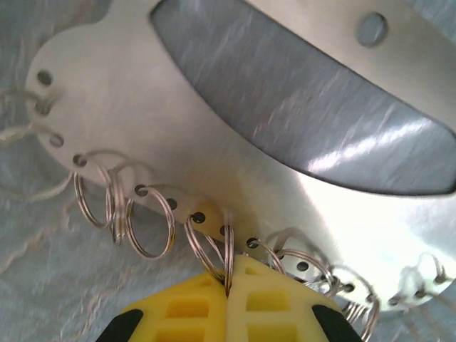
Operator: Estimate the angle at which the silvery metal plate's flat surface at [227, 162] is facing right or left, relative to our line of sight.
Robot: left by 1 degree
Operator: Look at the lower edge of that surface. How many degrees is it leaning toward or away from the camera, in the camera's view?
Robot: away from the camera by 19 degrees
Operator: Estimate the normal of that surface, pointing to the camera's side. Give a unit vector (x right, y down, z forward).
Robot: [-0.01, 0.35, -0.94]
